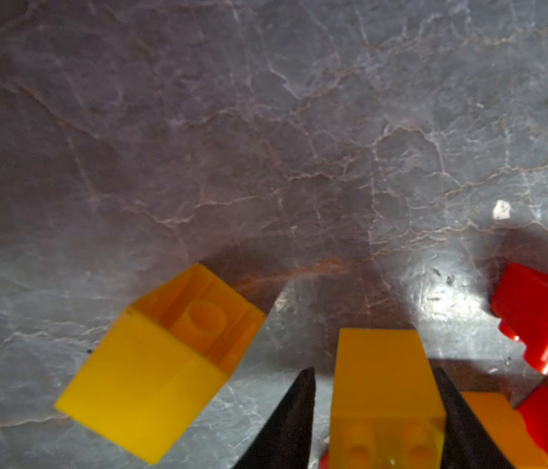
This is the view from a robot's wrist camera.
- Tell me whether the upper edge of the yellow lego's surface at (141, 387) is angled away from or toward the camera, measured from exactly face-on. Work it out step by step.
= Normal (right, down, forward): (-0.29, 0.24, -0.93)
Result: Toward.
